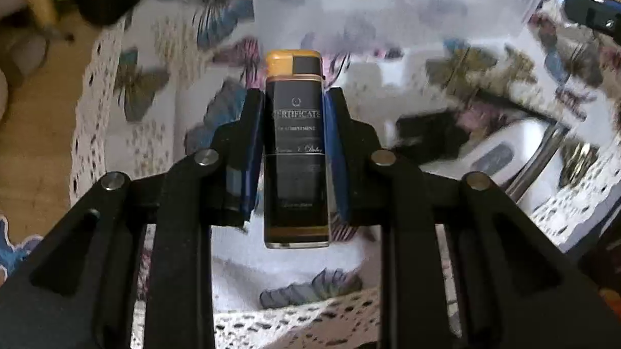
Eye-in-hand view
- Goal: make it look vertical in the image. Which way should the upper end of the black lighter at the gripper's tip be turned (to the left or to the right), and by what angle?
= Turn it 1 degree right
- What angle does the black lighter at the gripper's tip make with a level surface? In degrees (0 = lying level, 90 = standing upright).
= 6 degrees
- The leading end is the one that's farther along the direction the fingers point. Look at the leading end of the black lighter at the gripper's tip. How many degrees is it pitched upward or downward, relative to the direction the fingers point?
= 37 degrees up
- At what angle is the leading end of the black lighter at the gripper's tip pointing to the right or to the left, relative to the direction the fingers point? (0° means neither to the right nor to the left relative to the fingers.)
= 1 degree left
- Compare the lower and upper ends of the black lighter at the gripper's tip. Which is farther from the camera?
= Upper
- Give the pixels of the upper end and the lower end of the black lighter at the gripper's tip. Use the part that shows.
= x=293, y=50 and x=297, y=248
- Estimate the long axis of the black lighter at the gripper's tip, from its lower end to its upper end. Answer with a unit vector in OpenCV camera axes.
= (-0.04, -0.99, 0.16)
